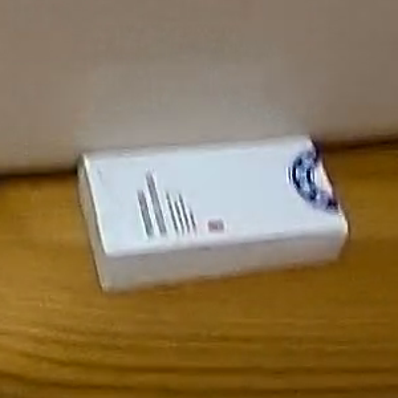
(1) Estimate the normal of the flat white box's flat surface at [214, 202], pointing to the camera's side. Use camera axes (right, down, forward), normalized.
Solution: x=0.11, y=-0.68, z=-0.72
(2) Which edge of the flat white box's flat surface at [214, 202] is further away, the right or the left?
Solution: Right.
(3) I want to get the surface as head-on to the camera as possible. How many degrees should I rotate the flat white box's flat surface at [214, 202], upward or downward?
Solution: Turn it 43° down.
